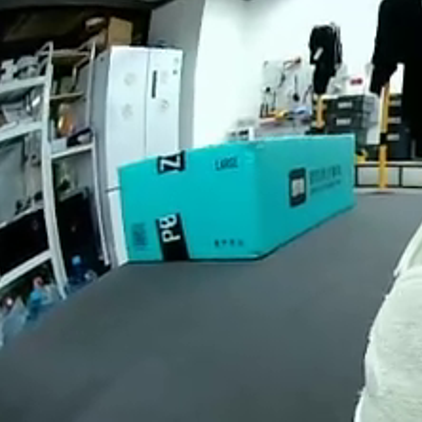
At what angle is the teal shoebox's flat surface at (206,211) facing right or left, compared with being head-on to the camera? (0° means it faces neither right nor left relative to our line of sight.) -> Left by 38 deg.
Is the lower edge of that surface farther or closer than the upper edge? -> Farther.
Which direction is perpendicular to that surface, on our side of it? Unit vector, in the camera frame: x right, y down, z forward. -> [-0.59, 0.20, -0.78]
